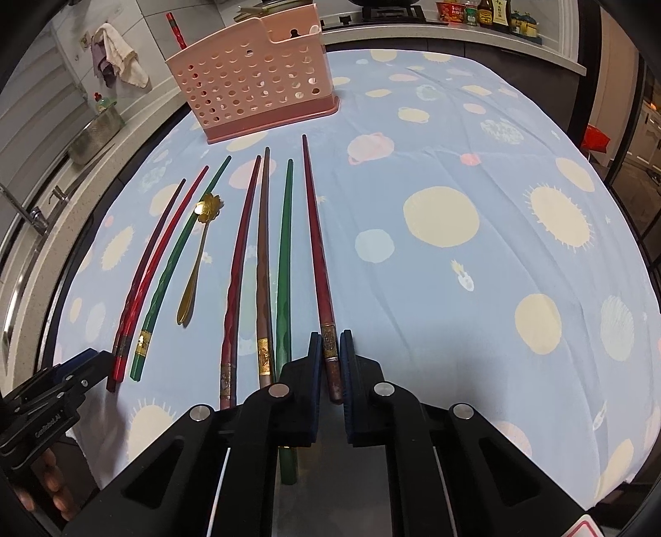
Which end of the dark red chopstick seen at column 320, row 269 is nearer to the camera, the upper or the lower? The lower end
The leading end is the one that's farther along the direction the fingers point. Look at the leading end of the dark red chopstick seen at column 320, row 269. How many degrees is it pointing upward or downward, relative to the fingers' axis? Upward by 44 degrees
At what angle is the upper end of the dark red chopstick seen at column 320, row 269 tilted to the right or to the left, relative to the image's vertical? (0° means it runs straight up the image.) To the left by 7 degrees
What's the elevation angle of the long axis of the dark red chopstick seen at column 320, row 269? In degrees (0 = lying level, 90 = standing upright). 0 degrees
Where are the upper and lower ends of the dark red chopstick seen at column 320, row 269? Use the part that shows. column 304, row 134 and column 338, row 404
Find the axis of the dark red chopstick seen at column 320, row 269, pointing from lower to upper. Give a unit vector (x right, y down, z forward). [-0.12, -0.83, 0.54]
